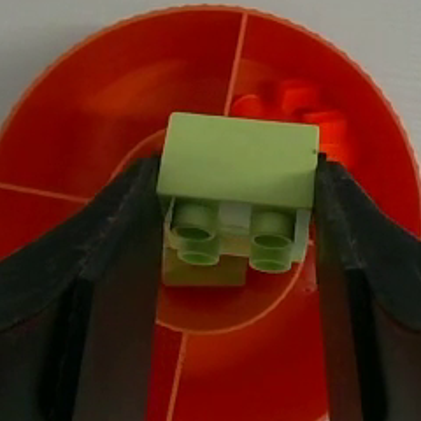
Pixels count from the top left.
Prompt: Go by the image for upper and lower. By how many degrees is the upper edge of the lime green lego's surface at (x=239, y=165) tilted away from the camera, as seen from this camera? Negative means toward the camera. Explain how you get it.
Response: Normal (right, down, forward): [-0.03, -0.30, -0.95]
Result: 21

